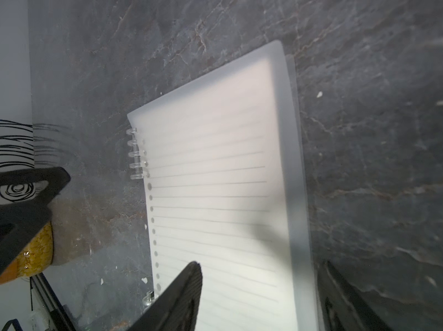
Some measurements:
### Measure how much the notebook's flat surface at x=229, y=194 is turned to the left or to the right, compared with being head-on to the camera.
To the left by 40 degrees.

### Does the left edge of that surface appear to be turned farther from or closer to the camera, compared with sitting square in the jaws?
Farther from the camera.

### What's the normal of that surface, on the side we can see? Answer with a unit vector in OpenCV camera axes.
[-0.67, 0.06, -0.74]

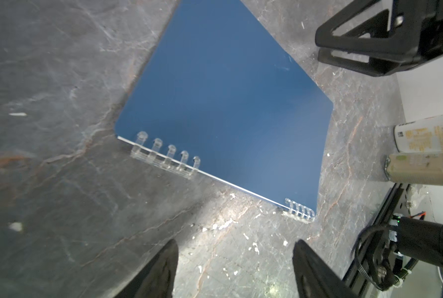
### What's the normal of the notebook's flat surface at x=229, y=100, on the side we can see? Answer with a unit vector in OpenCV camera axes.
[0.46, -0.08, -0.89]

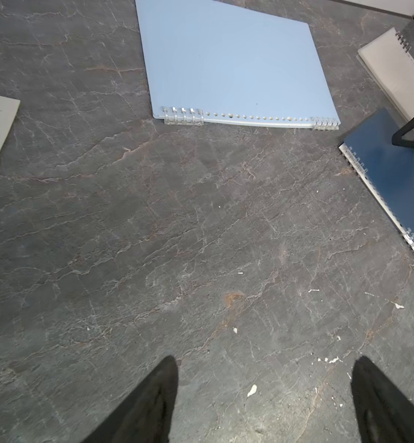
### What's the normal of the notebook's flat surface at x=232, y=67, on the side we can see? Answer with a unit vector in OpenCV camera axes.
[0.16, -0.30, -0.94]

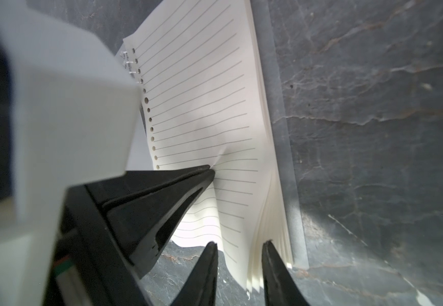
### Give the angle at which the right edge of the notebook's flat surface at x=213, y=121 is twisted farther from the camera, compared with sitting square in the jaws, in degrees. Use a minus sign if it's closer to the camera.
-32

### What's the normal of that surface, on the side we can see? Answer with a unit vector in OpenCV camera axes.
[-0.63, 0.15, -0.77]

